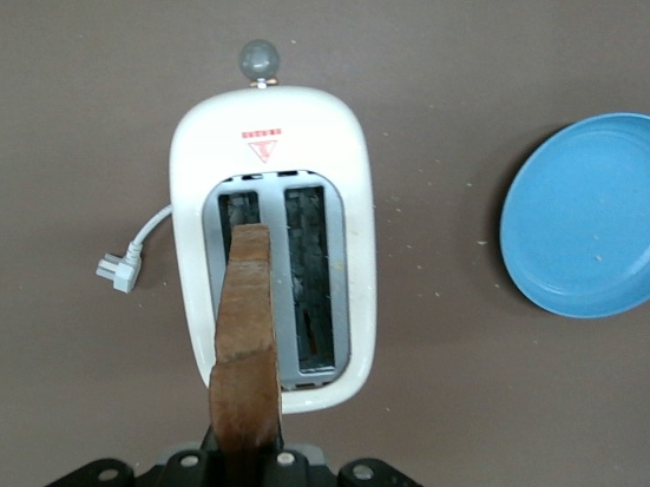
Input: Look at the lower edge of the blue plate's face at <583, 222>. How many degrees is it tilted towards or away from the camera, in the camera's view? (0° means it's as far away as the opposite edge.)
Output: Away by 13°.
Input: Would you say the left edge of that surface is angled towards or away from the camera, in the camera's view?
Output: Towards.
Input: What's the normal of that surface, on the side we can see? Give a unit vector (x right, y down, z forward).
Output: x=0.13, y=0.22, z=-0.97
